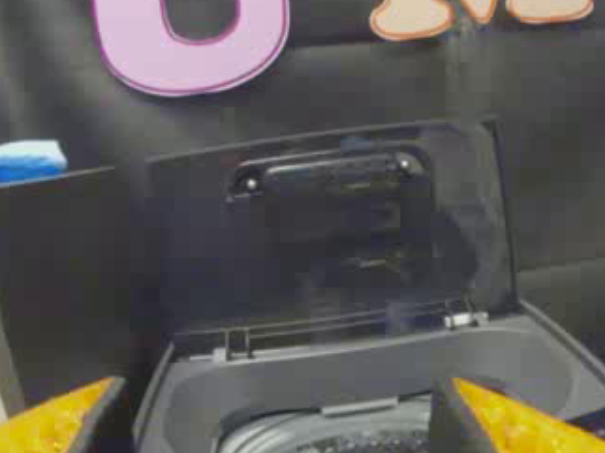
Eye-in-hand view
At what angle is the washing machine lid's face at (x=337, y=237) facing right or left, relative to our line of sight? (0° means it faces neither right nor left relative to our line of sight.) right by 5°
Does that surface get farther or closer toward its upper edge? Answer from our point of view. closer
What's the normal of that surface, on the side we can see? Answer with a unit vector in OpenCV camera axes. x=0.02, y=0.19, z=-0.98
